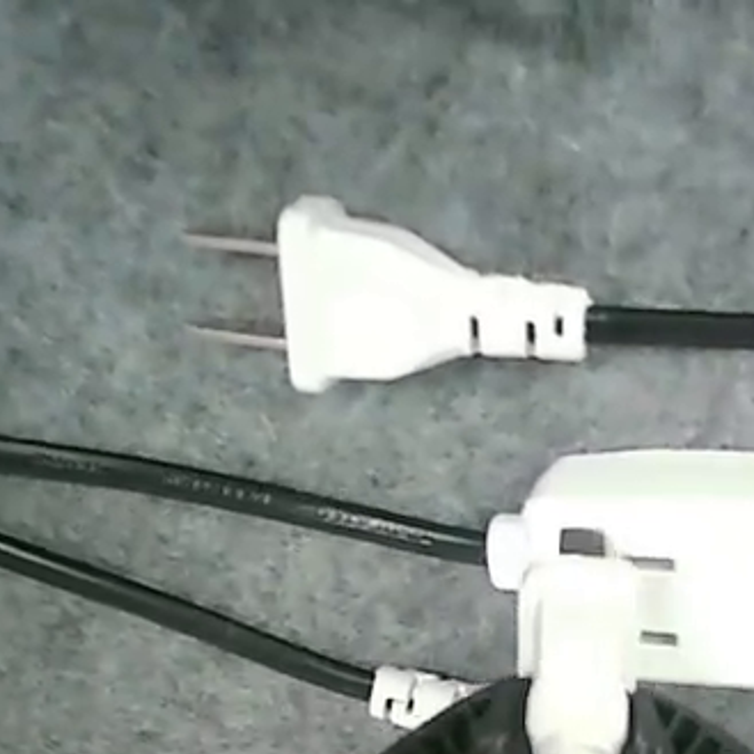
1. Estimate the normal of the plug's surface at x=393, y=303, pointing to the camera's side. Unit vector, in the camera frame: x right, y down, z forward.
(-0.26, 0.33, -0.91)
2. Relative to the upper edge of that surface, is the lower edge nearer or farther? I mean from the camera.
farther
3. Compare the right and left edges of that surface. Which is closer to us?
the right edge
